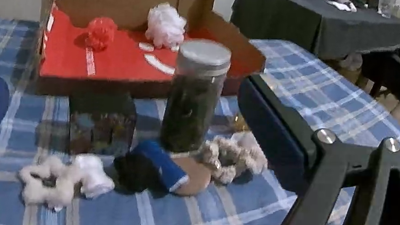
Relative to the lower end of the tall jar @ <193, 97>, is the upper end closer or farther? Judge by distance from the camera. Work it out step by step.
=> Ends: upper <210, 41>; lower <173, 152>
Axis, lower to upper (right, down, forward): x=0.27, y=-0.80, z=-0.54
Result: closer
